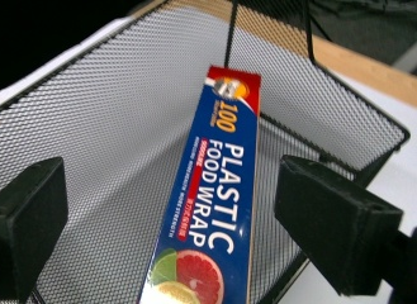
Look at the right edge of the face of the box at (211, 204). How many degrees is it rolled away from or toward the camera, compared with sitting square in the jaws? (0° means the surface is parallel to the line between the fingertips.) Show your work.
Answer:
Normal (right, down, forward): [0.18, -0.67, -0.72]
Line between the fingertips: [0.98, 0.01, 0.22]
Result: away from the camera by 1°
